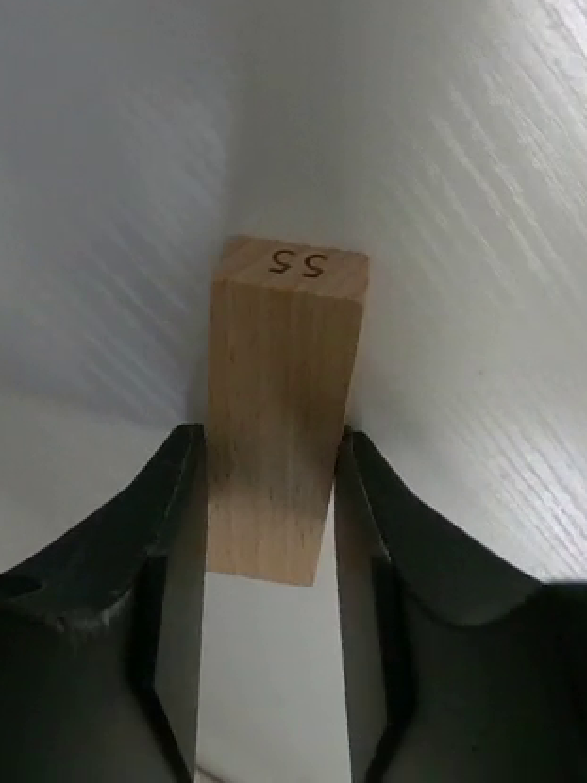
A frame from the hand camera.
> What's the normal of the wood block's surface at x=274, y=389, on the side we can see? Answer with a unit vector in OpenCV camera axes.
(-0.10, 0.63, -0.77)
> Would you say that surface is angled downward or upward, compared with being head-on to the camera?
Down.
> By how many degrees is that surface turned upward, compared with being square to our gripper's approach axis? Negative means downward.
13
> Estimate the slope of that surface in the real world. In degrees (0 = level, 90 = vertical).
1°.
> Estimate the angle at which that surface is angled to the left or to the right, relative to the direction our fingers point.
7° left.
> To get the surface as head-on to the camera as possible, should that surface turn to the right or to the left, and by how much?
Turn it 9° right.
